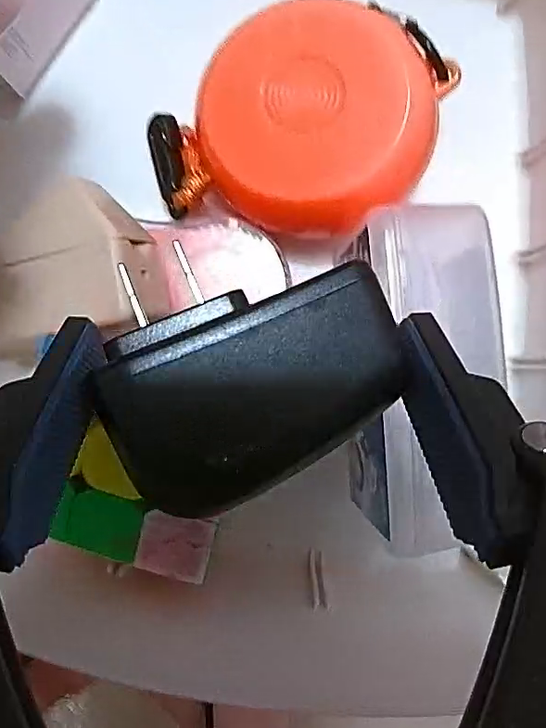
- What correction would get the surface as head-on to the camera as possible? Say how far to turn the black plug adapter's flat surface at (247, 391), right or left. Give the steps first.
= Normal (right, down, forward): x=0.14, y=0.01, z=-0.99
Result: Turn it 6° left.
